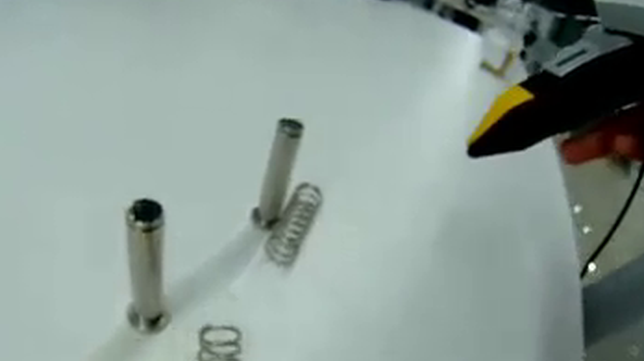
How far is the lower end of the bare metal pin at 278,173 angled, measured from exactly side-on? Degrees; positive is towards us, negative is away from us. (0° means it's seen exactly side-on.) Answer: -36
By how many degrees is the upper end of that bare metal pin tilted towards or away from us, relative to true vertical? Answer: 1° towards.
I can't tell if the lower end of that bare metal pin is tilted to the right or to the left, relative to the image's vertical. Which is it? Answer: Left.
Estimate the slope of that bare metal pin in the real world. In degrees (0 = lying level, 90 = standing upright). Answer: 88°.
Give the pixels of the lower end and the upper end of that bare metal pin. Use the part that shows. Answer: 264,228 and 290,118
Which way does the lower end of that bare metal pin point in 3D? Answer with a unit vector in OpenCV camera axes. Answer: [-0.27, 0.78, 0.57]
